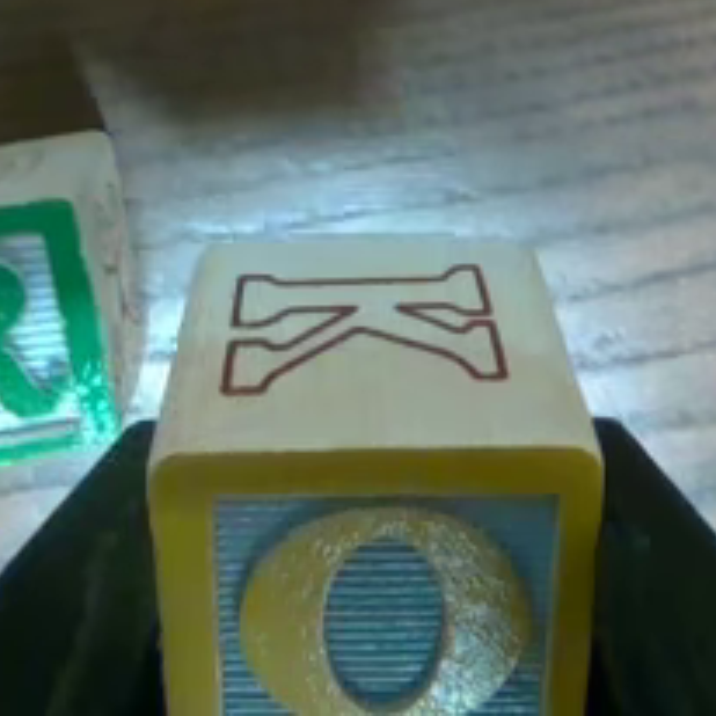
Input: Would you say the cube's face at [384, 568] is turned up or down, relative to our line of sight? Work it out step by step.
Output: Normal (right, down, forward): x=0.05, y=0.49, z=-0.87
Result: Down
